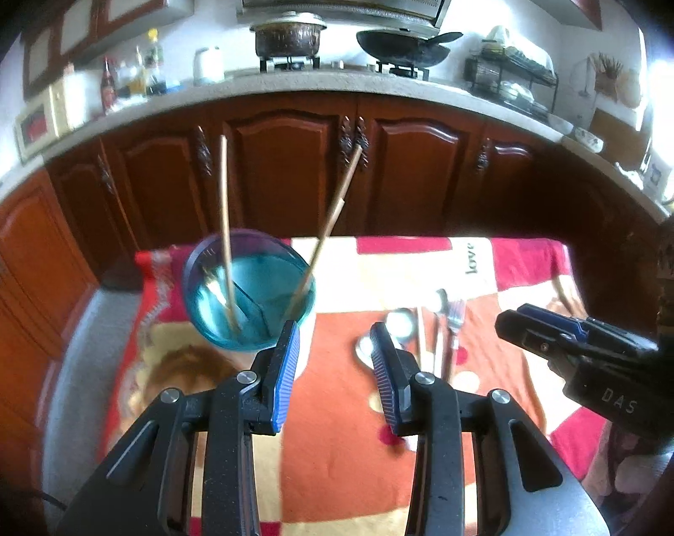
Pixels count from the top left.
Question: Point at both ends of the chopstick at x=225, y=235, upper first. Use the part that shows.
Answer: x=225, y=135 and x=236, y=334

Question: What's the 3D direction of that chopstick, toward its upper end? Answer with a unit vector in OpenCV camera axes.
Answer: (-0.01, -0.98, -0.19)

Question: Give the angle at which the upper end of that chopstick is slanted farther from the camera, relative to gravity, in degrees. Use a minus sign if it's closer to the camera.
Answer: 30

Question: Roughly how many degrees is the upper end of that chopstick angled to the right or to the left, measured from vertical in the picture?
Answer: Left by 3 degrees.

